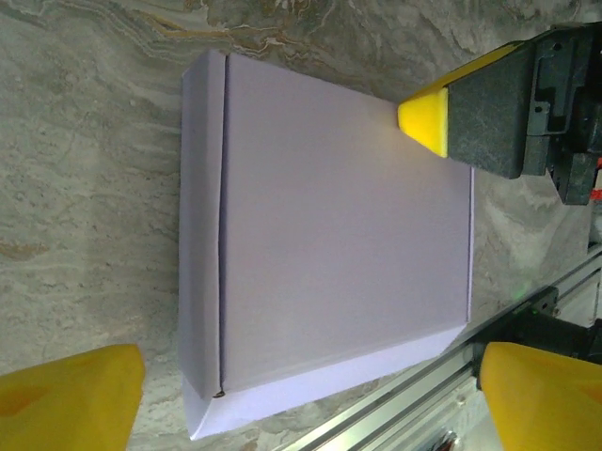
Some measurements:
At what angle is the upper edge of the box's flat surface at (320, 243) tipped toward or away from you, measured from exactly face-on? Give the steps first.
Normal (right, down, forward): x=0.56, y=0.03, z=-0.83
Result: toward by 5°
